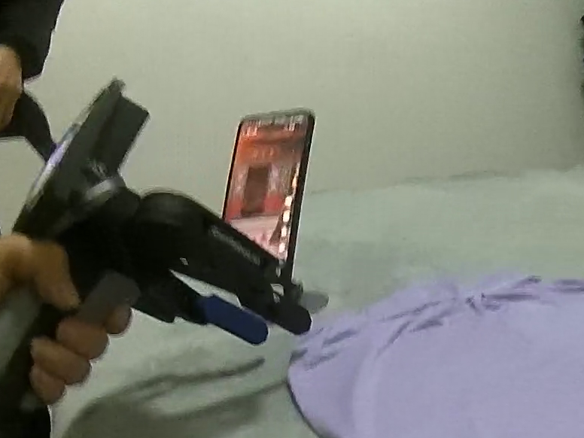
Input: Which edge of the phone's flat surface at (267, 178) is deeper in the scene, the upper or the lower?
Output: upper
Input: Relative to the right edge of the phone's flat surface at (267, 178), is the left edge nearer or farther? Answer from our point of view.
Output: farther
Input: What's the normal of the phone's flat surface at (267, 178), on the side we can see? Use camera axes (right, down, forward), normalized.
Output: (-0.42, -0.28, -0.86)
